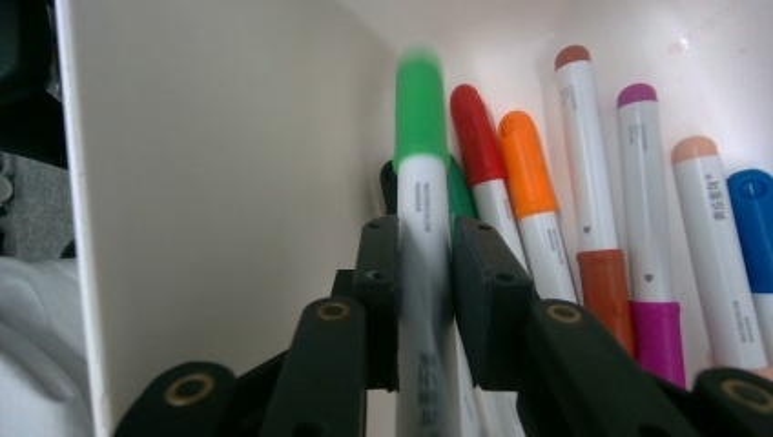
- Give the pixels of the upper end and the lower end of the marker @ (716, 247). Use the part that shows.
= (691, 137) and (743, 368)
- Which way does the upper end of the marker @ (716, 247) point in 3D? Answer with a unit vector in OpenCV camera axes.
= x=-0.10, y=-0.98, z=0.14
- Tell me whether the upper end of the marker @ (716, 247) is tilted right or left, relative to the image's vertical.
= Left
